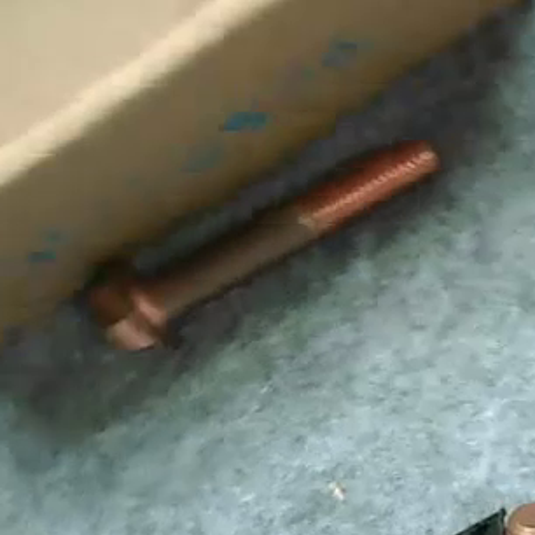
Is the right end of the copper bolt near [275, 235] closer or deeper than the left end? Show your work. Ends: right [432, 147]; left [106, 332]
Axis, left to right (right, down, forward): [0.83, -0.51, -0.21]
Result: Closer.
